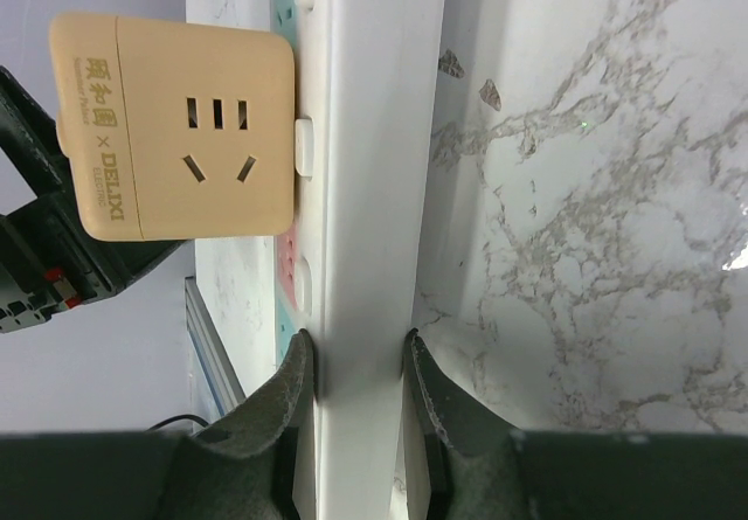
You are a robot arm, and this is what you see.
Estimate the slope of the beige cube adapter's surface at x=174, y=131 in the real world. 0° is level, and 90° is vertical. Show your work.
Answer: Normal (right, down, forward): (0.32, 0.30, -0.90)
Up: (-0.85, 0.12, -0.52)
Result: 76 deg
